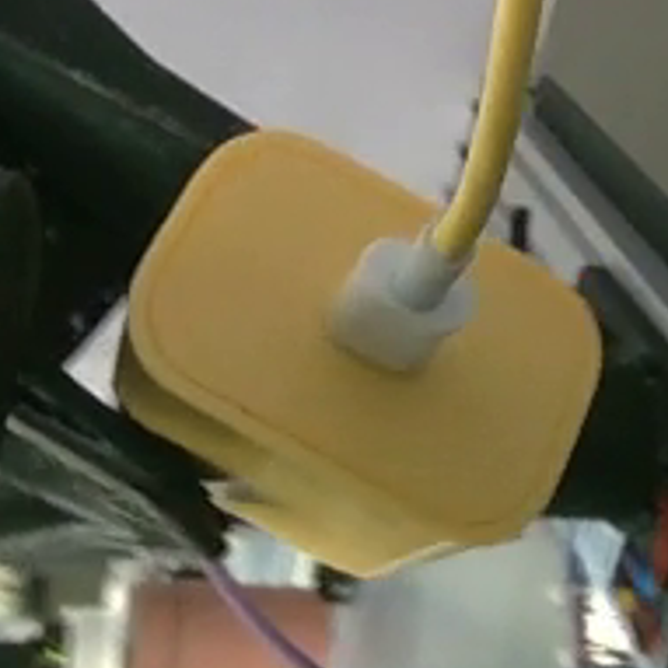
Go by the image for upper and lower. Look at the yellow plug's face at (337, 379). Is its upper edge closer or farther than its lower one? Farther.
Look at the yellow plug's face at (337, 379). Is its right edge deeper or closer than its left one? Deeper.
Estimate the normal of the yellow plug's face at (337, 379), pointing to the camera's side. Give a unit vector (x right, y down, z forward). x=0.26, y=-0.18, z=-0.95
